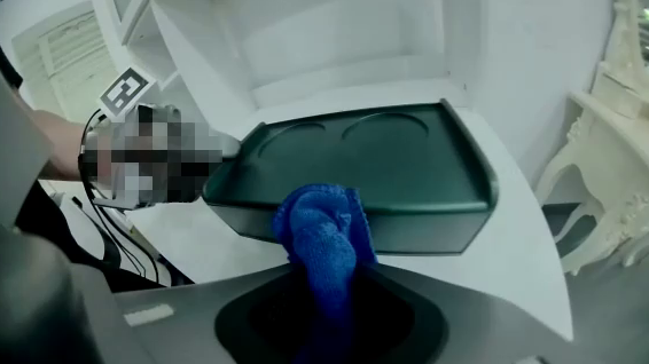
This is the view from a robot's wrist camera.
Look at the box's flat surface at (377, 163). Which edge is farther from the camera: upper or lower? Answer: the upper edge
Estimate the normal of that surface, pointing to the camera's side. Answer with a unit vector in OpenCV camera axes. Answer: (-0.29, -0.68, -0.67)
